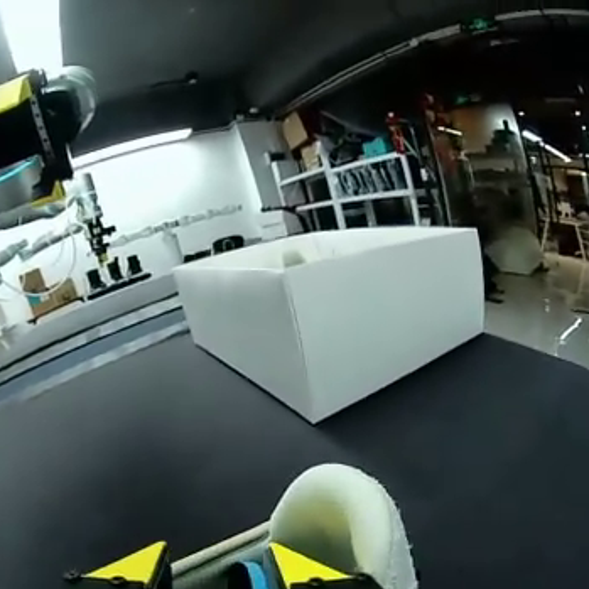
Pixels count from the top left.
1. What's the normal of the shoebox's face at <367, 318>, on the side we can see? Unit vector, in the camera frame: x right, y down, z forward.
x=0.54, y=0.12, z=-0.84
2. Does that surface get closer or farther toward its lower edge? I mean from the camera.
farther
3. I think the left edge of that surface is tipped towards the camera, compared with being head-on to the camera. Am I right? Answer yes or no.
yes
